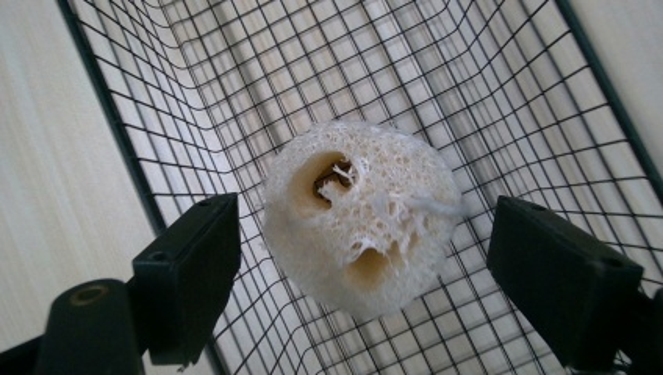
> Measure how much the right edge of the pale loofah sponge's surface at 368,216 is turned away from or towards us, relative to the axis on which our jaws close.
18° towards us
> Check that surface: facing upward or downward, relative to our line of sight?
downward
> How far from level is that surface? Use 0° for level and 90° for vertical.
13°
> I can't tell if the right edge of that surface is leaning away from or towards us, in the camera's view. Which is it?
towards us
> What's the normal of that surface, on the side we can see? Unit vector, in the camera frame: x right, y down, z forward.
(-0.30, 0.08, -0.95)
